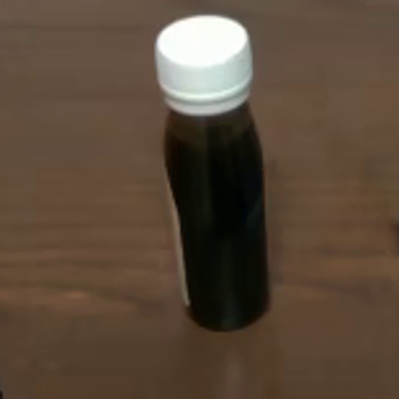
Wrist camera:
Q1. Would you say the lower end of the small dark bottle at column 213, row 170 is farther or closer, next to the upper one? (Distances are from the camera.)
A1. farther

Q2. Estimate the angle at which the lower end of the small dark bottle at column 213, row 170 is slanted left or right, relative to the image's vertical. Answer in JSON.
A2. {"direction": "right", "degrees": 5}

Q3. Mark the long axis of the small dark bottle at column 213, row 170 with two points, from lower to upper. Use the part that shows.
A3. column 228, row 329 and column 199, row 16

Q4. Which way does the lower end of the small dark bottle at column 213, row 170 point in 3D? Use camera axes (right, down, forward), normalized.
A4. x=0.09, y=0.81, z=0.57

